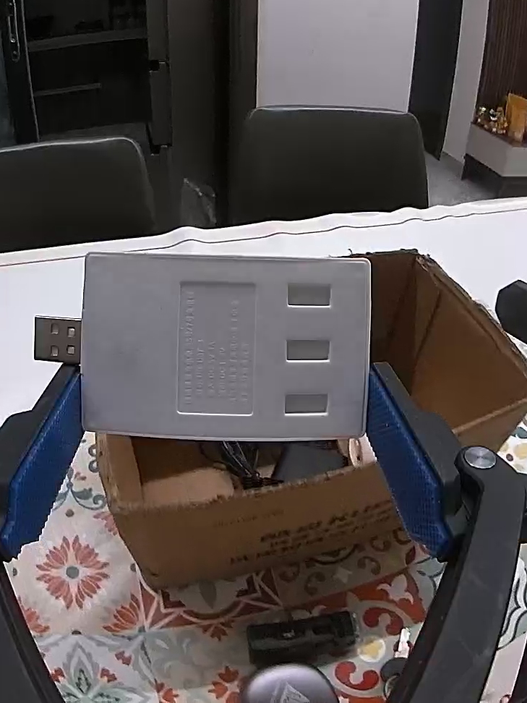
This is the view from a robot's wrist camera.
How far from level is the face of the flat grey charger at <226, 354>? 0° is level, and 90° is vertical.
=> 47°
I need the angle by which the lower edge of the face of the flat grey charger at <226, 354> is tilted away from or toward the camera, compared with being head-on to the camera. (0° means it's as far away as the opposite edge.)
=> away by 4°
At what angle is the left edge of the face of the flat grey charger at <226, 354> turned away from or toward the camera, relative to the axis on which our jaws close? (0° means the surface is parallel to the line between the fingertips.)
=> 0°
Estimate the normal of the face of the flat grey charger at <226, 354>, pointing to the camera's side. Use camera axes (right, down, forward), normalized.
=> (0.10, 0.06, -0.99)
